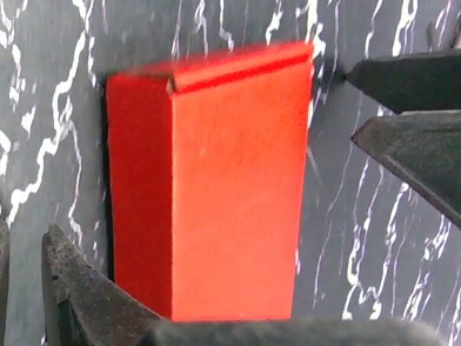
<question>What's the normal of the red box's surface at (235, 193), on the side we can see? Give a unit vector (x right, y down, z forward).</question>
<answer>(0.83, 0.21, -0.52)</answer>
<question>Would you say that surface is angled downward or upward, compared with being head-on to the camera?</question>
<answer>down</answer>
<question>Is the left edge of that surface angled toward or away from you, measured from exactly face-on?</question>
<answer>toward</answer>
